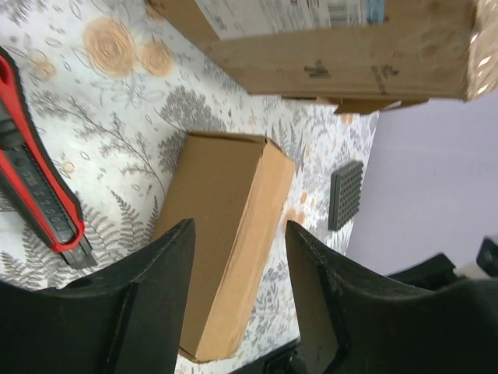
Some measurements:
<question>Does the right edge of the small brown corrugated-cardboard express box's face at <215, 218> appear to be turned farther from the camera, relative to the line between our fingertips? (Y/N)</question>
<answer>N</answer>
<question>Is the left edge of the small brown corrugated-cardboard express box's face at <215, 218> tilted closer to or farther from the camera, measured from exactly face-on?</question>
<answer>farther</answer>
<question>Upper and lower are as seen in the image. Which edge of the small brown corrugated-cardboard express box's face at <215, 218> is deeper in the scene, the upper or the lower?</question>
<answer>upper</answer>
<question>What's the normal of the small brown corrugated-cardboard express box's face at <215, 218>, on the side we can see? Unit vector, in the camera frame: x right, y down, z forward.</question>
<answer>(-0.52, -0.29, -0.81)</answer>
